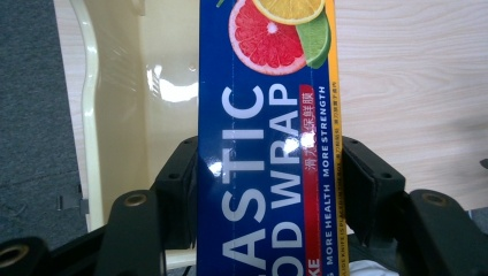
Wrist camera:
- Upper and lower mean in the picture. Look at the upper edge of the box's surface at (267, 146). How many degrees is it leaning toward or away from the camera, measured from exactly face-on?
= 5° away
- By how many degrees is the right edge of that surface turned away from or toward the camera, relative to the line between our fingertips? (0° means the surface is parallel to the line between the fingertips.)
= 2° away
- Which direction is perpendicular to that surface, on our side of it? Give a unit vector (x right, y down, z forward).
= (0.03, -0.12, -0.99)
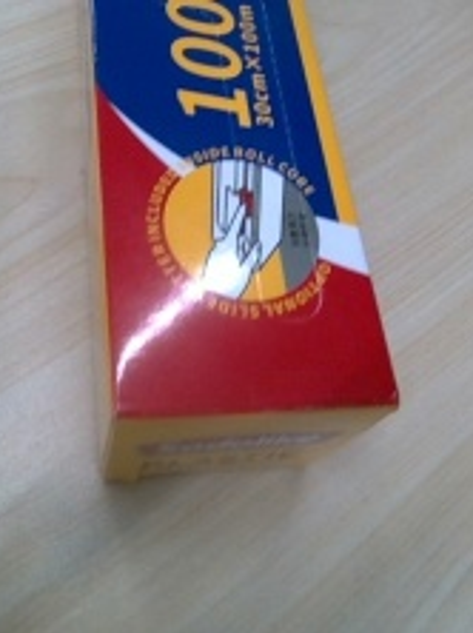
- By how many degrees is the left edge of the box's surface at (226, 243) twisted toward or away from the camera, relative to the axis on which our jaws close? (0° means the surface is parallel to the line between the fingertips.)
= 10° toward
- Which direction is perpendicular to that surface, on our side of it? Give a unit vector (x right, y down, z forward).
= (0.25, -0.43, -0.87)
